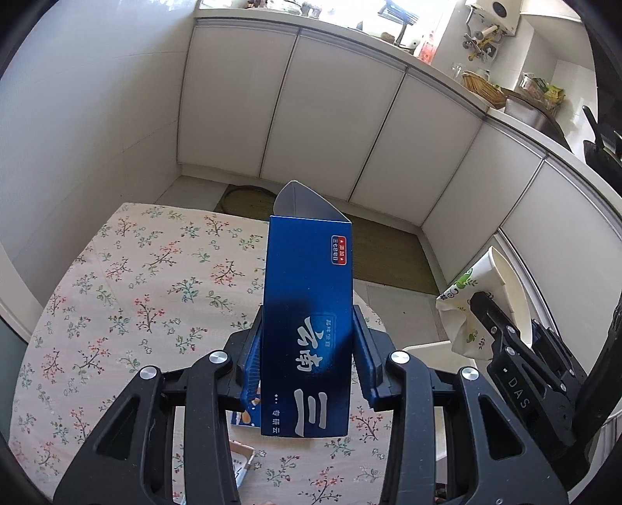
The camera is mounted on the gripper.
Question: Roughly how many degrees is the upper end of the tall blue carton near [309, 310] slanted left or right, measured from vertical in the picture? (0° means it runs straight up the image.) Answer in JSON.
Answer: {"direction": "none", "degrees": 0}

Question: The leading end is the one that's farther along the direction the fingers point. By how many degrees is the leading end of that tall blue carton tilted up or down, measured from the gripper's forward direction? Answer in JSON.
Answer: {"direction": "up", "degrees": 59}

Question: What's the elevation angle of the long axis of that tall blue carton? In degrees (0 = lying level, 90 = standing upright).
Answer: 26 degrees

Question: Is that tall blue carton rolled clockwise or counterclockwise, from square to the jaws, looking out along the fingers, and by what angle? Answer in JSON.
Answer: {"direction": "none", "degrees": 0}

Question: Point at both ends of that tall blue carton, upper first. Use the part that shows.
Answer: [310, 181] and [309, 438]

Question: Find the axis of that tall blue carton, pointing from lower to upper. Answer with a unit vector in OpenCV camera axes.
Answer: [0.00, -0.96, 0.28]

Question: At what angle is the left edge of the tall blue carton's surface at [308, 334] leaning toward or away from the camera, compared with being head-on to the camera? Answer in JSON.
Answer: {"direction": "toward", "degrees": 8}

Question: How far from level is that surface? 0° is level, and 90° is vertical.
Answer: 29 degrees

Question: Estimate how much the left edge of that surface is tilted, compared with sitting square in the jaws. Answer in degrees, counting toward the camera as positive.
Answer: 7

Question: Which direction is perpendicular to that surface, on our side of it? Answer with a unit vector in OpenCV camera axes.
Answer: [0.14, -0.25, -0.96]

